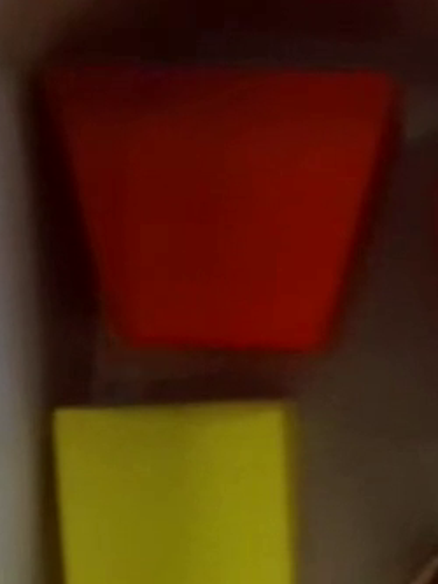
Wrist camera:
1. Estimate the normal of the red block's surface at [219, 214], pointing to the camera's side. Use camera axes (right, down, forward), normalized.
(-0.11, 0.06, -0.99)
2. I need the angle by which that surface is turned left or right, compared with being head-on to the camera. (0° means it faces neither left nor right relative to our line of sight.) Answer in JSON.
{"direction": "left", "degrees": 6}
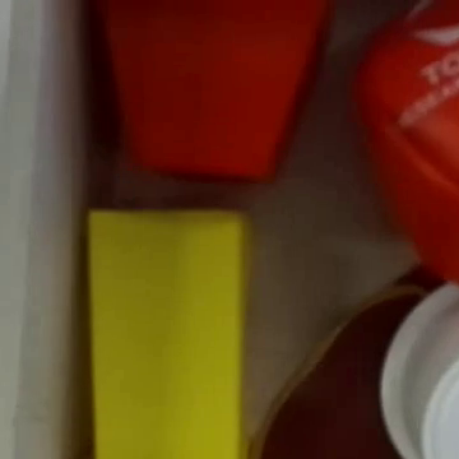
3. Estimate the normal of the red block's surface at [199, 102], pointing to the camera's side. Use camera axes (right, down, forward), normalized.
(0.00, 0.35, -0.94)
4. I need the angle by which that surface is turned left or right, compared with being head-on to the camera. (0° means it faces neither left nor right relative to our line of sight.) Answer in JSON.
{"direction": "left", "degrees": 2}
